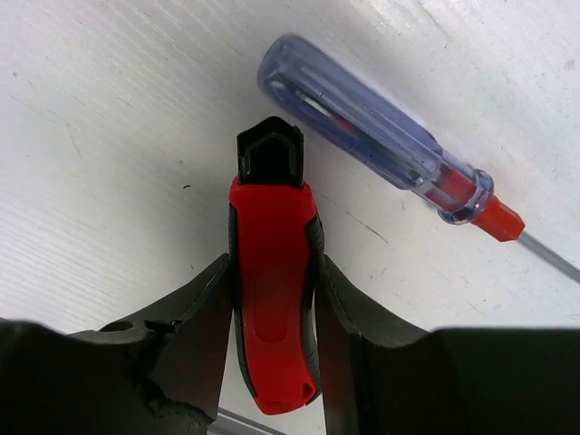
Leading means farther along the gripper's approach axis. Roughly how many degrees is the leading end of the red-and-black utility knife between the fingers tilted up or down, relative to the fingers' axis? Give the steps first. Ends: upper (x=271, y=117); lower (x=277, y=414)
Axis, lower to upper (right, down, forward): x=0.01, y=-0.89, z=-0.47
Fingers: x=0.01, y=-0.77, z=0.64
Result: Up by 68°.
